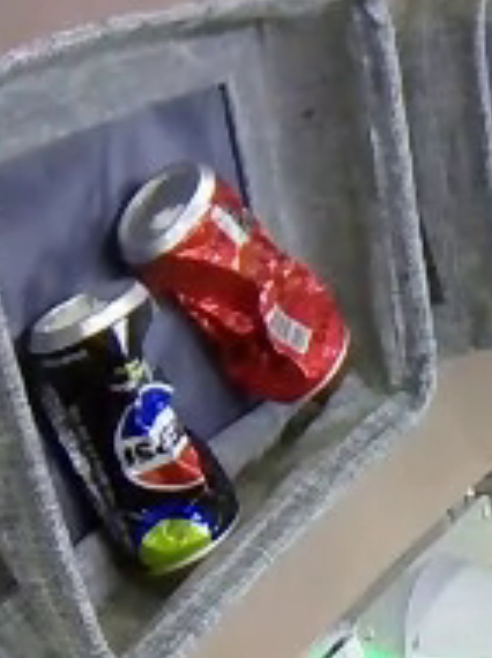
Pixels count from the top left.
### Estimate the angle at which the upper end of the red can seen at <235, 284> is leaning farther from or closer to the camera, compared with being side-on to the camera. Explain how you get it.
Ends: upper <142, 186>; lower <331, 382>
Axis, lower to upper (right, down, forward): [-0.56, -0.54, -0.63]
Result: closer to the camera by 38 degrees

